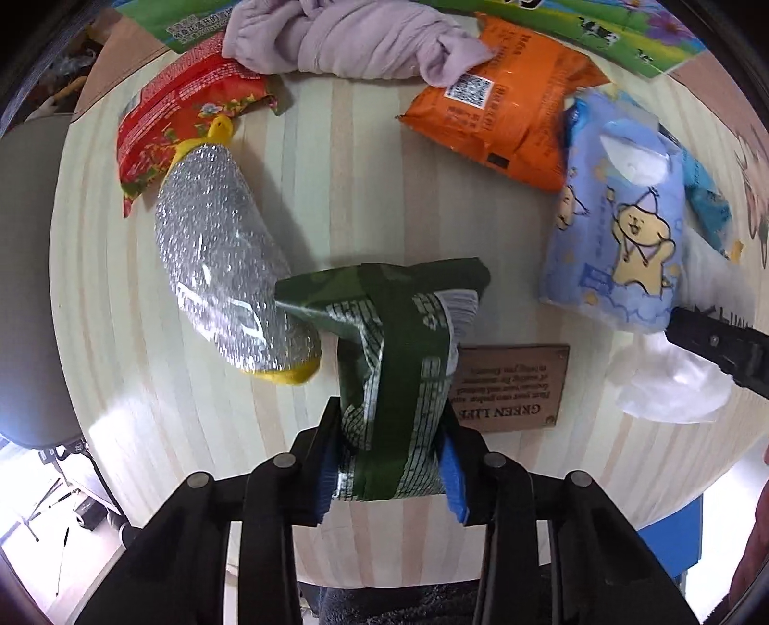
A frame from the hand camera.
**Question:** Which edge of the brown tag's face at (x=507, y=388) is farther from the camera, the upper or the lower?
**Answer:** the lower edge

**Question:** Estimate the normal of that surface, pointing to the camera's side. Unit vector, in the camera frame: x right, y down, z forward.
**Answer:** (-0.03, 0.17, -0.98)

